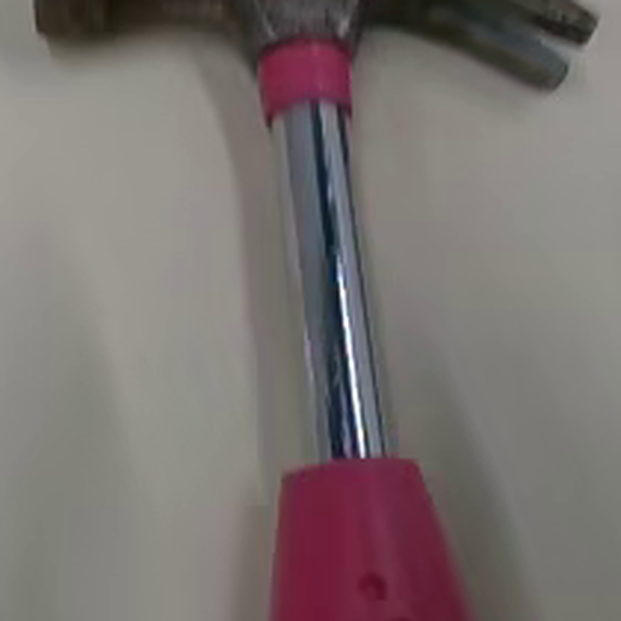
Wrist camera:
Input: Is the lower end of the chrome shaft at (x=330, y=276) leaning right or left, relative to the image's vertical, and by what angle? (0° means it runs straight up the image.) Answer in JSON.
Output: {"direction": "right", "degrees": 8}
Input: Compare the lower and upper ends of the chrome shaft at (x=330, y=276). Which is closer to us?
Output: lower
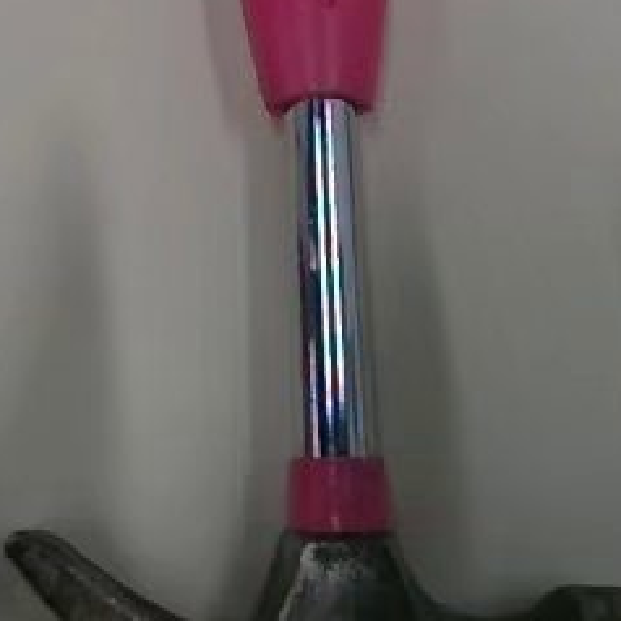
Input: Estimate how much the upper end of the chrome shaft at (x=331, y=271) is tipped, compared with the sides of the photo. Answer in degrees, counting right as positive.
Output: -3
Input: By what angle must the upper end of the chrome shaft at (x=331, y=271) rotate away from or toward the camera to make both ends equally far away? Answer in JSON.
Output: {"turn": "toward", "degrees": 6}
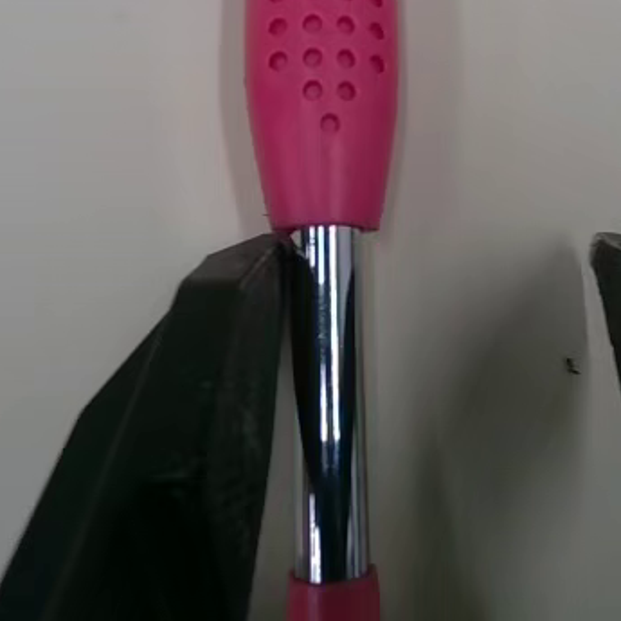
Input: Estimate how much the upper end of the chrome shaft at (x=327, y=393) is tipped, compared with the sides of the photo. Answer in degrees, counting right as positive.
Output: -2
